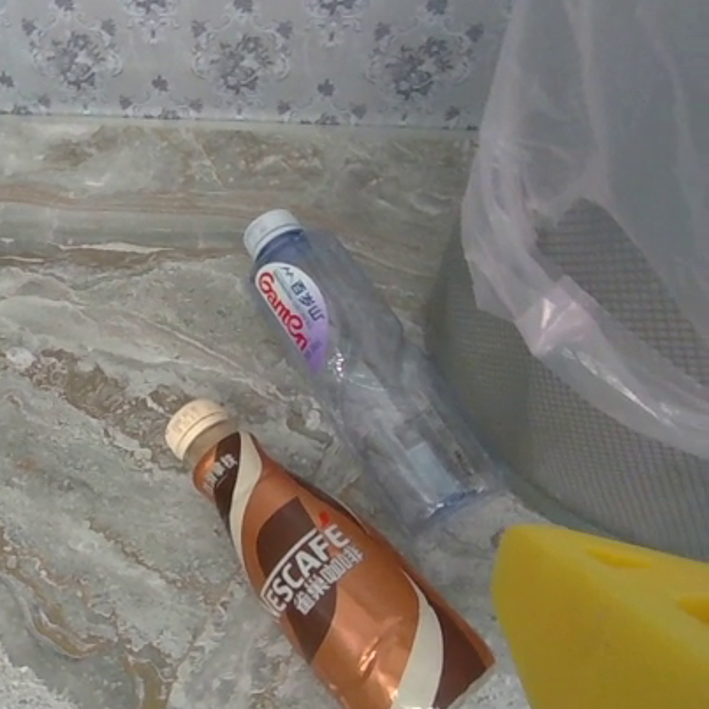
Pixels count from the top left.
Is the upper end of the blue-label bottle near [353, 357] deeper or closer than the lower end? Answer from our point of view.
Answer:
deeper
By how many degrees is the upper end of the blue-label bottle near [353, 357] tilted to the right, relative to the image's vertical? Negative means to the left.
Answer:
-34
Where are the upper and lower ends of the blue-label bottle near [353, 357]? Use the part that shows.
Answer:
[259, 216] and [456, 512]
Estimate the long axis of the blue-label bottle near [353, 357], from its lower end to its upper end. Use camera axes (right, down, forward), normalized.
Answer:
[-0.52, -0.81, 0.25]
